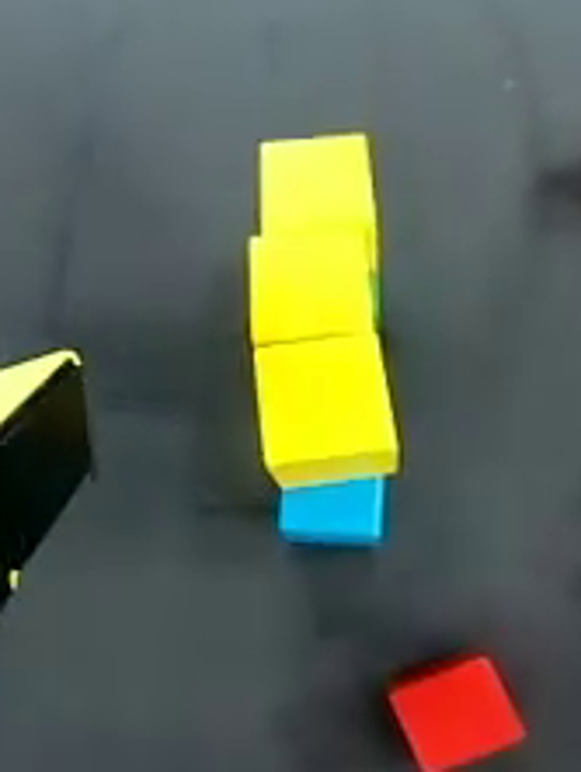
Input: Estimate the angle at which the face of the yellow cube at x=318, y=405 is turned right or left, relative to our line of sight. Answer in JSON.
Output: {"direction": "left", "degrees": 4}
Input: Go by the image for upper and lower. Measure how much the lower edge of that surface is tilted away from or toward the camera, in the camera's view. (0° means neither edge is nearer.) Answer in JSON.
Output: {"direction": "toward", "degrees": 17}
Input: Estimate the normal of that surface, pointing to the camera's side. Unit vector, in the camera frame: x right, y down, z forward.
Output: (-0.11, -0.32, -0.94)
